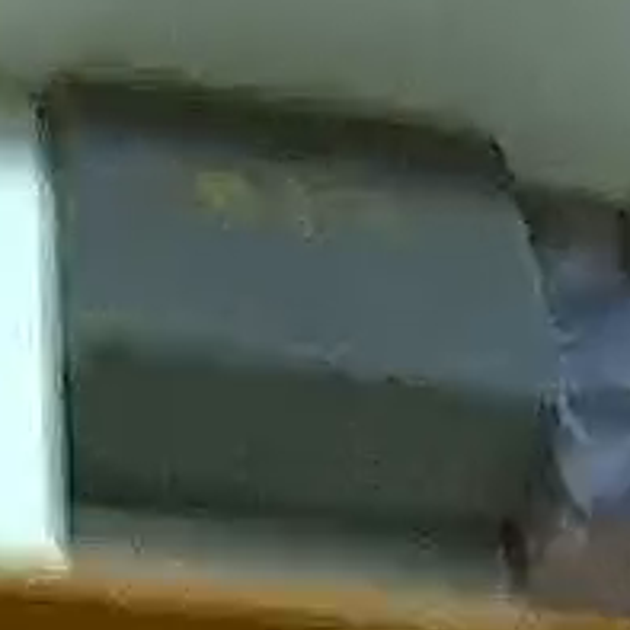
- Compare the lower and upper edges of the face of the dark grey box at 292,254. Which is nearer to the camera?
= lower
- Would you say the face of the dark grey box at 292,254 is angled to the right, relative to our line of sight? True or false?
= true
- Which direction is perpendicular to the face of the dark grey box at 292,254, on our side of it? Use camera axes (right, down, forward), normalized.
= [0.26, -0.78, -0.58]
